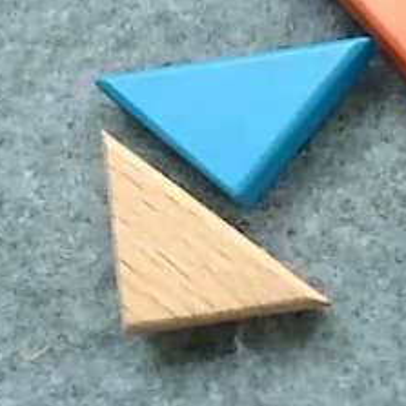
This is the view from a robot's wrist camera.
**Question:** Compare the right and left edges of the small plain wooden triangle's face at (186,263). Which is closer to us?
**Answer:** right

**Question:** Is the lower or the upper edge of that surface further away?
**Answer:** upper

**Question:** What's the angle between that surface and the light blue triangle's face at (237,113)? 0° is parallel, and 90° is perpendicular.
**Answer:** 1 degree

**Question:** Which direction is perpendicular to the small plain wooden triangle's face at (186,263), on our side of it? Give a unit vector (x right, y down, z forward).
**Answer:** [-0.27, -0.22, -0.94]

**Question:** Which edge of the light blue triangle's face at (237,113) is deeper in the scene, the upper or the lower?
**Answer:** upper

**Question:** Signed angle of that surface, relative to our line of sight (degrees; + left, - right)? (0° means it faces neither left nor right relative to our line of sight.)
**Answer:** 15

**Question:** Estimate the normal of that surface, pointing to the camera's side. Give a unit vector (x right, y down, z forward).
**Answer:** [-0.29, -0.23, -0.93]

